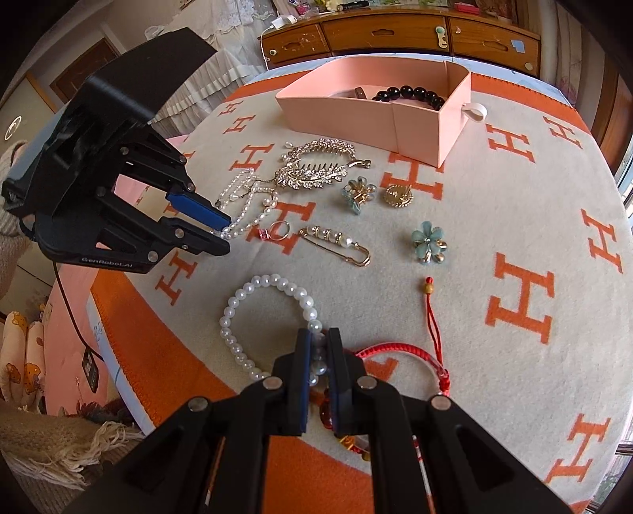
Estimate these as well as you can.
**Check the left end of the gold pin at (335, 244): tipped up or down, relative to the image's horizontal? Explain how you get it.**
Ends: left (301, 227); right (370, 261)
Result: up

